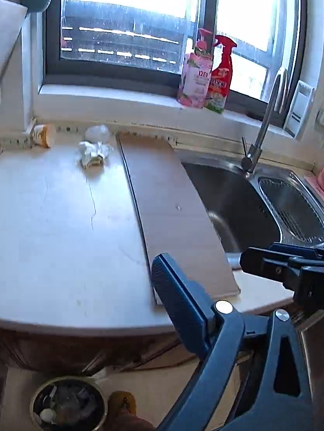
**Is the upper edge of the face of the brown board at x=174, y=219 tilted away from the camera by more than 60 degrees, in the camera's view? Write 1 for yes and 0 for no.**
0

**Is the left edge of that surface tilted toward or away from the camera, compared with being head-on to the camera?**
toward the camera

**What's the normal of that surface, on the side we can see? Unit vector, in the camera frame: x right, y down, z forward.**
(0.32, -0.70, -0.64)

